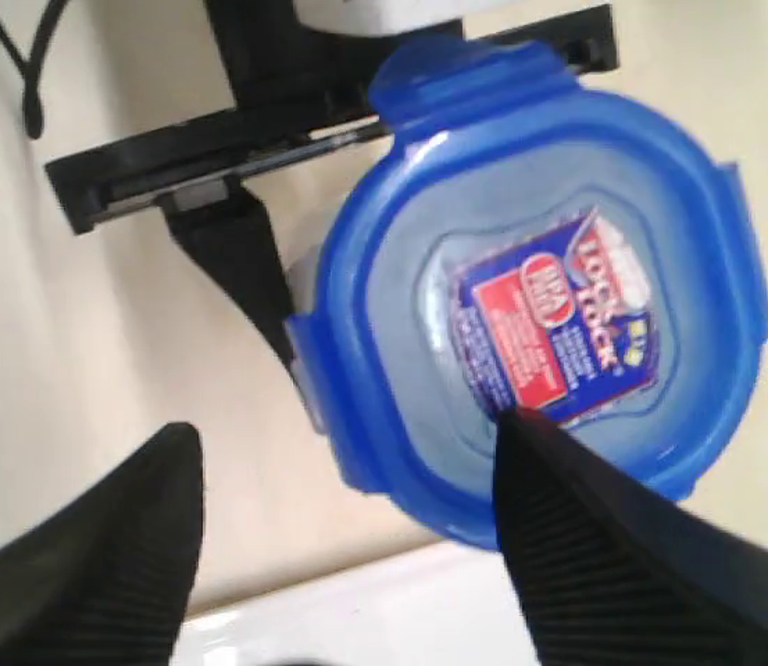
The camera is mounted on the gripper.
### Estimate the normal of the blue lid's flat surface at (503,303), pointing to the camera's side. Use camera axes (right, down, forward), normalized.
(0.33, 0.10, -0.94)

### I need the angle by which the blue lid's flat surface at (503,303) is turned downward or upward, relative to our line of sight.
downward by 4°

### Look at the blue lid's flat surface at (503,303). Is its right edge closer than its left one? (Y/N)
N

